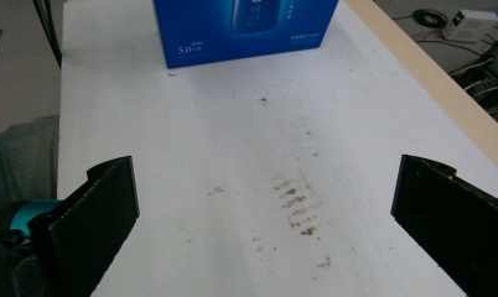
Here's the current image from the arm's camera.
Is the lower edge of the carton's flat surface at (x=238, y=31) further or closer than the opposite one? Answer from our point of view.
further

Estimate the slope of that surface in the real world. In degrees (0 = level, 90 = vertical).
90 deg

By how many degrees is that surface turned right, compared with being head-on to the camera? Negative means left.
20

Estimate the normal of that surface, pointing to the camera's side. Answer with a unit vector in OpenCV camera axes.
[0.30, 0.83, -0.48]

